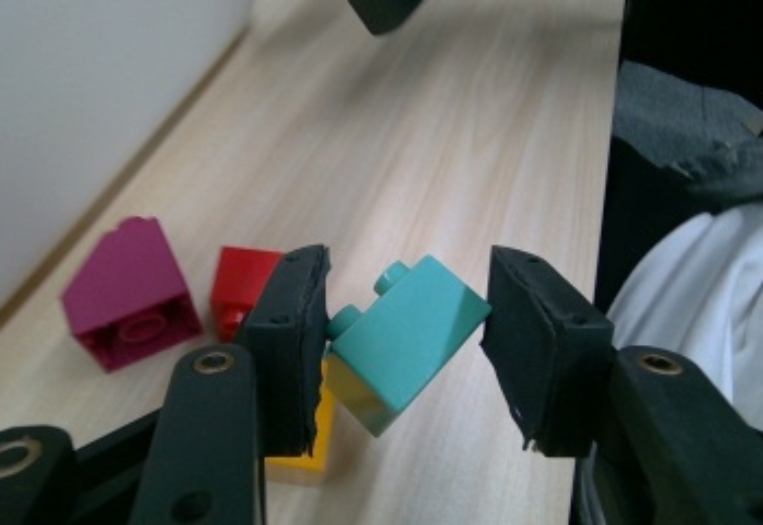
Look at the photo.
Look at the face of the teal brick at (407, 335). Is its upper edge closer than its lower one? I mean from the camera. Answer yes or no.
no
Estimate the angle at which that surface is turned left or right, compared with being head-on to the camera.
12° right
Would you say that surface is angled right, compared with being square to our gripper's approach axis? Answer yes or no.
yes
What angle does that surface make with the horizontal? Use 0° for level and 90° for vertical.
5°
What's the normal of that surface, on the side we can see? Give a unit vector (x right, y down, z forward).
[0.15, -0.46, -0.88]
